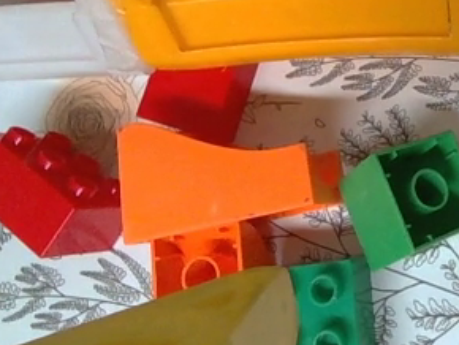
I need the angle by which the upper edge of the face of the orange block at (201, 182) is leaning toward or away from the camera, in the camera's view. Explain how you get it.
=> Normal (right, down, forward): x=-0.49, y=-0.06, z=-0.87
Result: 3° away
